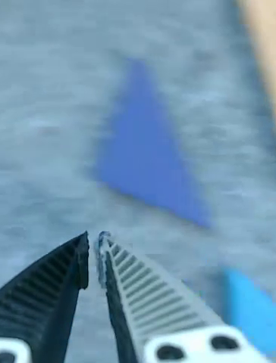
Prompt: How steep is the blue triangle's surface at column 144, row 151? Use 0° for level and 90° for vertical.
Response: 1°

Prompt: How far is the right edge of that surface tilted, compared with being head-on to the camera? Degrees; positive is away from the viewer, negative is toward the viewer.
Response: -3

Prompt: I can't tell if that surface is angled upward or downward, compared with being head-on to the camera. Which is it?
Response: downward

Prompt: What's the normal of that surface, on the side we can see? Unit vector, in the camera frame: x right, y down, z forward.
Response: [-0.06, 0.26, -0.96]

